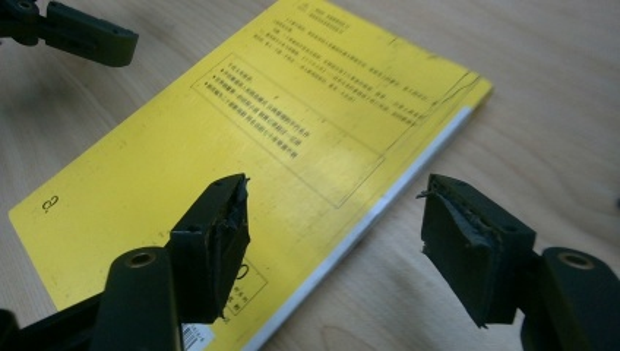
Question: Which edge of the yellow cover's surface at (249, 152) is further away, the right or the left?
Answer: The left edge.

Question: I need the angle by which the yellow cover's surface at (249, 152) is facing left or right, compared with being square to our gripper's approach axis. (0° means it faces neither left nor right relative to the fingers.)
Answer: Left by 14°.

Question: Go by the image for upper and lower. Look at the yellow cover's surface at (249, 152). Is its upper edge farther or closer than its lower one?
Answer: Farther.

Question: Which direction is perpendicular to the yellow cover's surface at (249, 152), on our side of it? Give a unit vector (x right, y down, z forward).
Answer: [-0.16, -0.44, -0.89]

